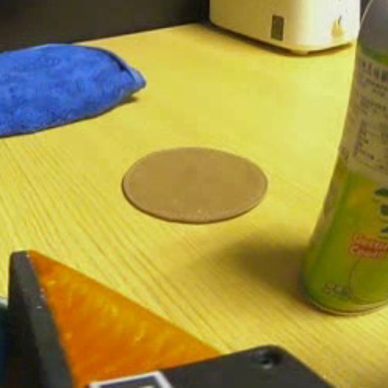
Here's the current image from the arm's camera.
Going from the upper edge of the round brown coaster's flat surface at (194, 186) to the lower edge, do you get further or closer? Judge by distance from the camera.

closer

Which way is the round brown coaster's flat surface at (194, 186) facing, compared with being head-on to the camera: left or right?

right

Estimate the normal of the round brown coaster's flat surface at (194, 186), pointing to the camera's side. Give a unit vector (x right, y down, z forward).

[0.10, -0.82, -0.56]

